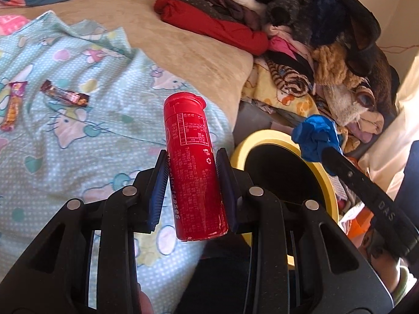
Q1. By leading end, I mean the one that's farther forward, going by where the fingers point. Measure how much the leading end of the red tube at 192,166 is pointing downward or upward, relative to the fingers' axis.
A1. Up by 45 degrees.

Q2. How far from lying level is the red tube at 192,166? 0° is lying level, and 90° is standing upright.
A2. 14 degrees.

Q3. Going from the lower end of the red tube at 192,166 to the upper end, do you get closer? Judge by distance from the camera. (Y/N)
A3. N

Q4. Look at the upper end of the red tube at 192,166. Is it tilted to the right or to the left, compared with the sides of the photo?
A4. Left.

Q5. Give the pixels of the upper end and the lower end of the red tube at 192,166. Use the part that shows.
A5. 181,92 and 203,240

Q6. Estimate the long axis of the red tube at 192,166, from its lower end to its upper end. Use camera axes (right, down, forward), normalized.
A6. (-0.17, -0.95, 0.26)

